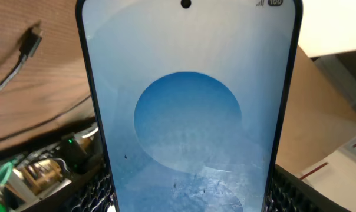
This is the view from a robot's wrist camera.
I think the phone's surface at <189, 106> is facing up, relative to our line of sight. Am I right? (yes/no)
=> No
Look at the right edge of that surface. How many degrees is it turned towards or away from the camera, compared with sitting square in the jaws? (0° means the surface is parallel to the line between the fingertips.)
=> 1 degree towards the camera
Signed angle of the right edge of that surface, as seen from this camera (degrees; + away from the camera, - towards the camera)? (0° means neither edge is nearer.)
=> -2
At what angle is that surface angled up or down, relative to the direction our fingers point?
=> 5 degrees up
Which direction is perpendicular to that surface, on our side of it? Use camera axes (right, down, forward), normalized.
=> x=-0.09, y=0.35, z=-0.93
